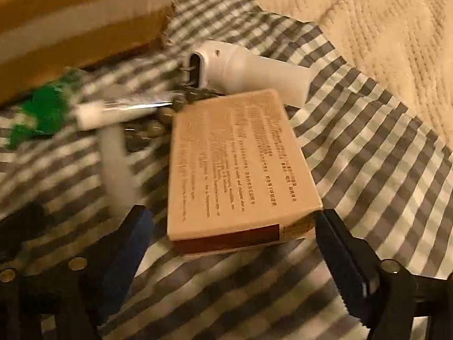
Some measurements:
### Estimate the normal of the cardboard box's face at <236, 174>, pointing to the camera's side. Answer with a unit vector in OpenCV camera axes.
[-0.18, -0.63, -0.76]

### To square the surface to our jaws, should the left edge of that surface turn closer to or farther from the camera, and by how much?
turn it closer to the camera by 9 degrees

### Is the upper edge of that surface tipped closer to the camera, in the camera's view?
no

